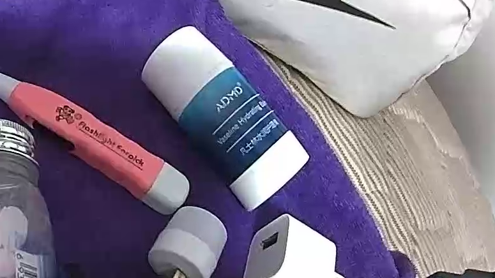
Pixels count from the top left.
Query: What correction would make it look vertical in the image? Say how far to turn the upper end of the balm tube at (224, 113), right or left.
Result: Turn it right by 39 degrees
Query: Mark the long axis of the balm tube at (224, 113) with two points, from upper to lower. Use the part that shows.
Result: (160, 43) and (280, 188)
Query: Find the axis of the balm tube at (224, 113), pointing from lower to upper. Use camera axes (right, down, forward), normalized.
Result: x=-0.64, y=-0.77, z=0.04
